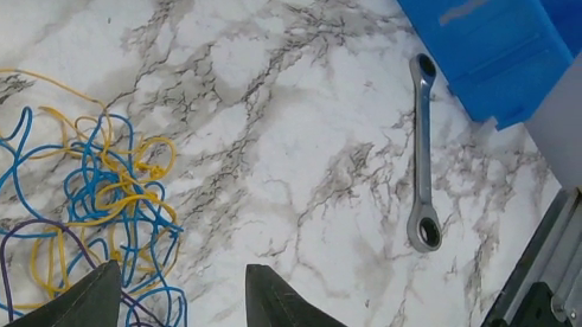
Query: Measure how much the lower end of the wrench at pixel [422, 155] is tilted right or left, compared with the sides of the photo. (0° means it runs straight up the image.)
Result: 0°.
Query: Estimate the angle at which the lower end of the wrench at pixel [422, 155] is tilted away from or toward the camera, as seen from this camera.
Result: 36° toward.
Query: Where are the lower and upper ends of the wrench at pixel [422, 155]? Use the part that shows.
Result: [423, 251] and [422, 53]
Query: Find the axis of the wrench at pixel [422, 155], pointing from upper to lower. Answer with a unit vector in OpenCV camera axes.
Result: x=-0.11, y=0.83, z=-0.54
